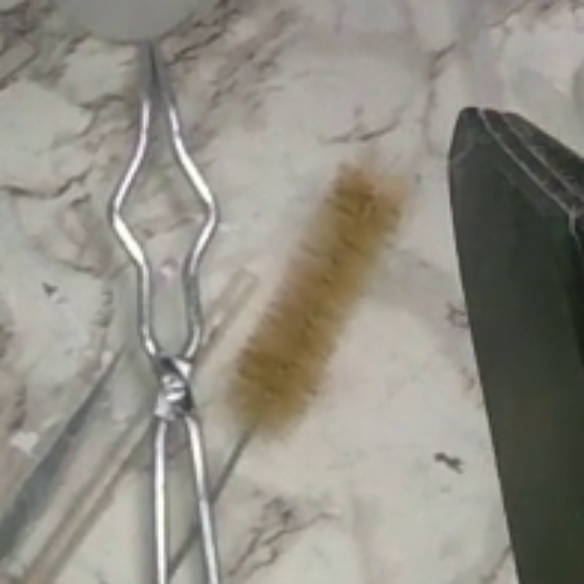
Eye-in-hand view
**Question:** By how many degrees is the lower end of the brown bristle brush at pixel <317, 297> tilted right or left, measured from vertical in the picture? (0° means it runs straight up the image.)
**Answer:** left by 26°

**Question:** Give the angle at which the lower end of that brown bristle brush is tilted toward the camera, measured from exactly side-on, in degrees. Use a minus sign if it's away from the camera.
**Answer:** 21

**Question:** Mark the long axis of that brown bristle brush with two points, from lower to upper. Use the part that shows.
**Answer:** <252, 429> and <379, 169>

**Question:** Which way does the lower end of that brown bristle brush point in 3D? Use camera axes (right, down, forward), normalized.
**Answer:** [-0.43, 0.83, -0.36]

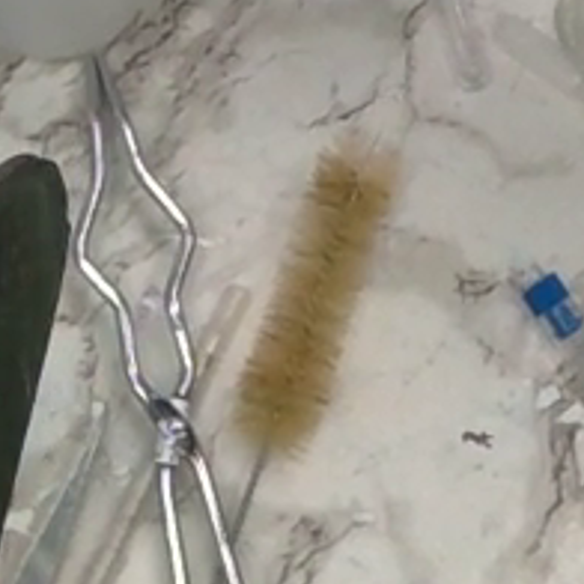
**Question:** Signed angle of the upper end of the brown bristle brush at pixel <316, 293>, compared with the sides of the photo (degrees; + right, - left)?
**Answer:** 19

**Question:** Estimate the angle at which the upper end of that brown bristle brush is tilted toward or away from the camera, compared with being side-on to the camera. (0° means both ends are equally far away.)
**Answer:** away by 12°

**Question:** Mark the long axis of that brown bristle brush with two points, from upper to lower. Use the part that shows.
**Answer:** <367, 144> and <261, 449>

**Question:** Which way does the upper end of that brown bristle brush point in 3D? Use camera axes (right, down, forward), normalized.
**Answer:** [0.32, -0.92, 0.20]

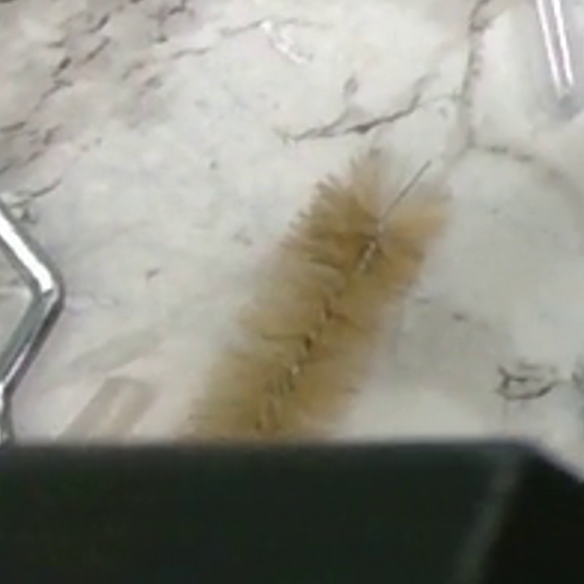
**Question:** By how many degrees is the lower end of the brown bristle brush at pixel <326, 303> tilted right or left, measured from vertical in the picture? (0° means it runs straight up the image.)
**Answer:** left by 30°

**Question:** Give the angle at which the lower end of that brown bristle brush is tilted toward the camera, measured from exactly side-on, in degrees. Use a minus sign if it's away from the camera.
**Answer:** 18

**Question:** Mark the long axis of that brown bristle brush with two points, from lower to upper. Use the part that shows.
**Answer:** <242, 452> and <404, 166>

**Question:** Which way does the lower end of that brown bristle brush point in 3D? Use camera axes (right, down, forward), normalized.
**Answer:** [-0.41, 0.86, -0.31]

